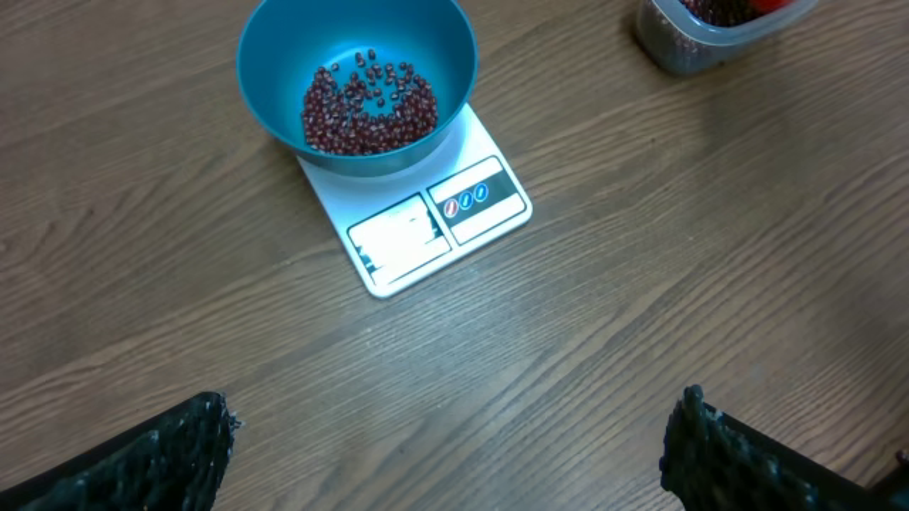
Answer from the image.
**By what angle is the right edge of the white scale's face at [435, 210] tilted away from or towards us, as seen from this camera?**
3° away from us

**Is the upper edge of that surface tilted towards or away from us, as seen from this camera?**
away from us

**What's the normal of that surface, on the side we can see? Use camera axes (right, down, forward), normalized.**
x=0.09, y=-0.22, z=-0.97

